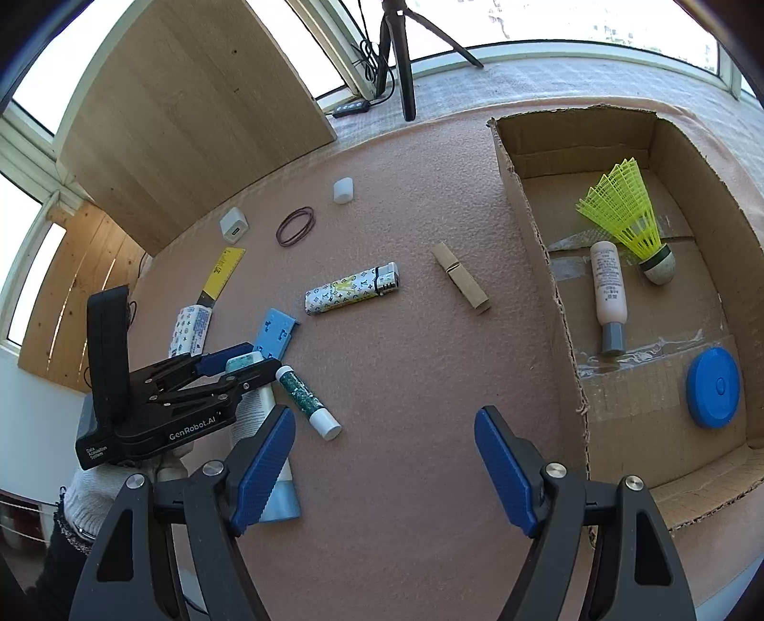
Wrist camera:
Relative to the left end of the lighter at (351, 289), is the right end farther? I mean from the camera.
No
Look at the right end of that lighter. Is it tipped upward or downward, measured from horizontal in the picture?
Up
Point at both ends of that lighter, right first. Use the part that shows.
(399, 274) and (304, 306)
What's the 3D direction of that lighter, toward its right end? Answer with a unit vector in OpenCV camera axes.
x=0.91, y=-0.26, z=-0.31
